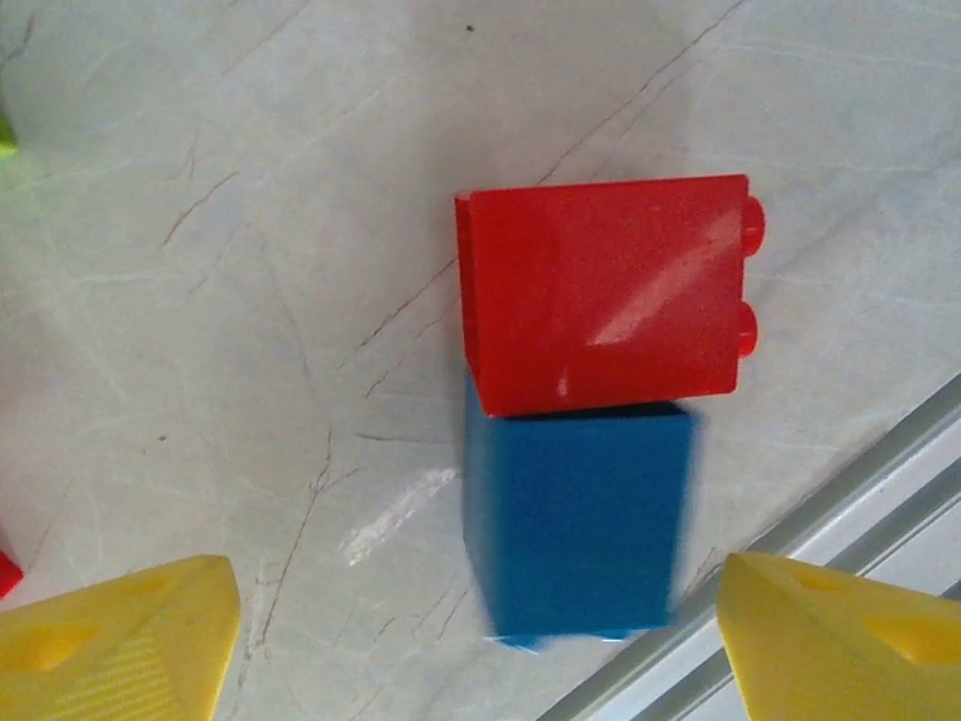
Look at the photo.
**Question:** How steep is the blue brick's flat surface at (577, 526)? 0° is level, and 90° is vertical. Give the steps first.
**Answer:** Normal (right, down, forward): x=0.05, y=0.25, z=-0.97
Up: x=0.11, y=0.27, z=-0.96
Result: 3°

